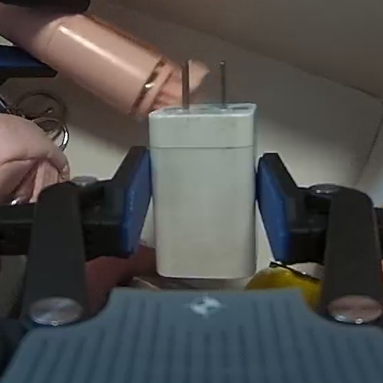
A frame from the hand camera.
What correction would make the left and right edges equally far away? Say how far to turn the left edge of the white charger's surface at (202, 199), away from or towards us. Turn it towards us by 5 degrees.
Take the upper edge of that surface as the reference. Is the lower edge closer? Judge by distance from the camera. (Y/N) N
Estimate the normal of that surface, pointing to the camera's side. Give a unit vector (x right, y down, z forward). [-0.10, 0.13, -0.99]
